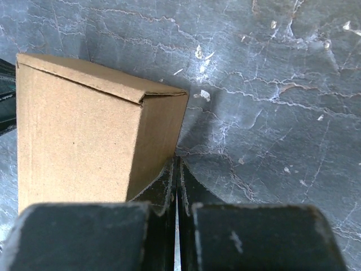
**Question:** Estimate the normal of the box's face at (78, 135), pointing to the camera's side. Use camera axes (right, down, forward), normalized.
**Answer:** (-0.42, 0.21, -0.88)

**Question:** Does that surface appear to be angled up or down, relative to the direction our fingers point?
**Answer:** Up

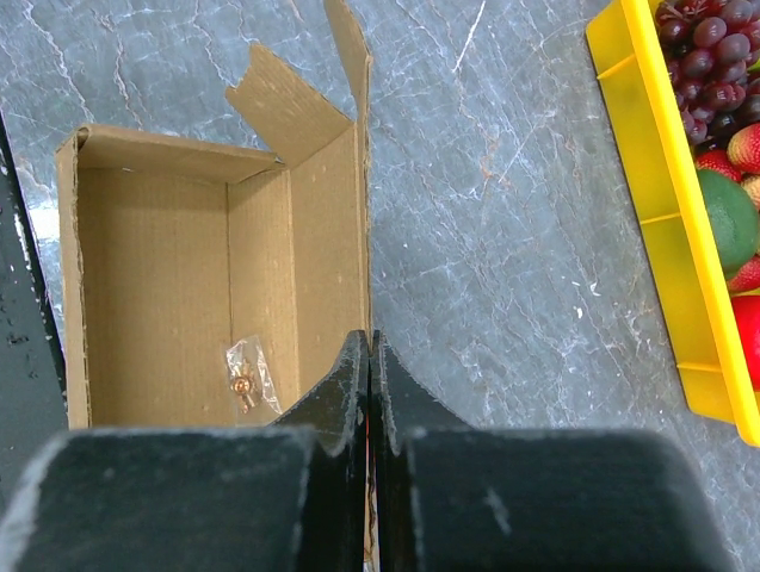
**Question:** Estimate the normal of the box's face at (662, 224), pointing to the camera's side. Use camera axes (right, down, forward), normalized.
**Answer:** (-0.95, 0.28, -0.14)

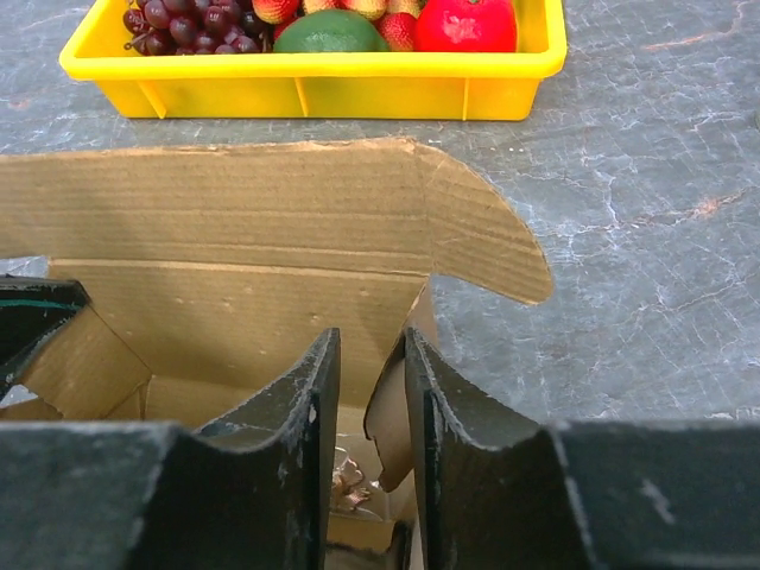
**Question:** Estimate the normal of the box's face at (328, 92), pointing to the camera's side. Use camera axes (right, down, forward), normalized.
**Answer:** (-0.10, 0.95, -0.30)

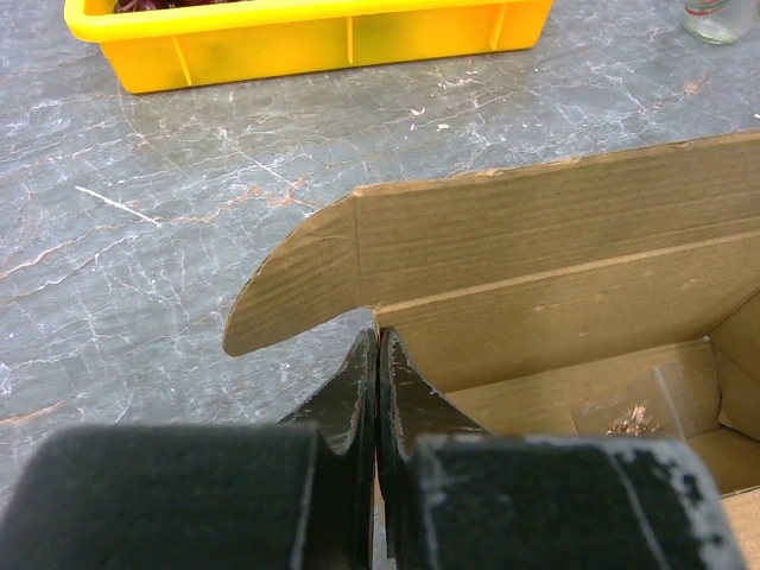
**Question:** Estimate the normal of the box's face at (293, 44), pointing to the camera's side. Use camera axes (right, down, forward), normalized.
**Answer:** (0.25, 0.90, -0.35)

